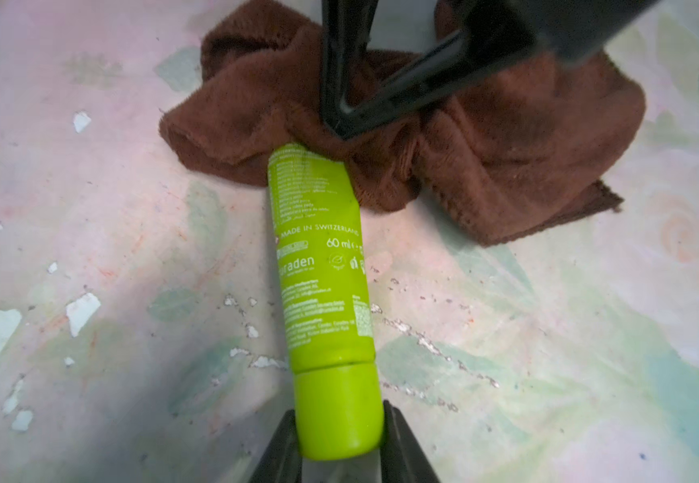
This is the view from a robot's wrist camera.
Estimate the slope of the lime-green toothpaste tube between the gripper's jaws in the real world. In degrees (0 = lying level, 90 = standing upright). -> 1 degree
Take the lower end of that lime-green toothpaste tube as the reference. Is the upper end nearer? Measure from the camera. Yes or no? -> no
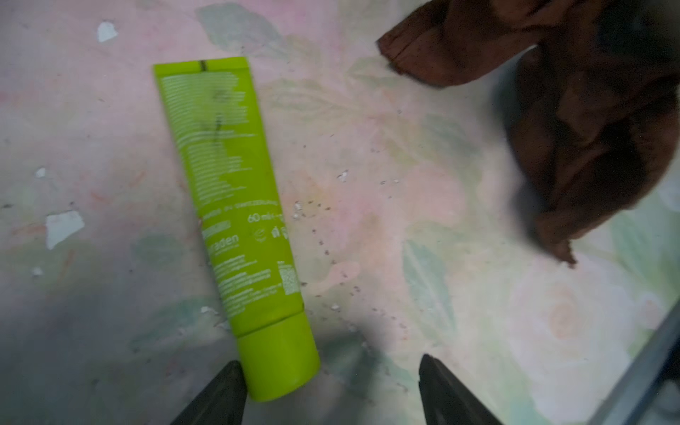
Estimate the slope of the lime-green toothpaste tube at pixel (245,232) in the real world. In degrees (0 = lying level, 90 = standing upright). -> 0 degrees
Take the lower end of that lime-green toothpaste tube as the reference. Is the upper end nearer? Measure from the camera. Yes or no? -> no
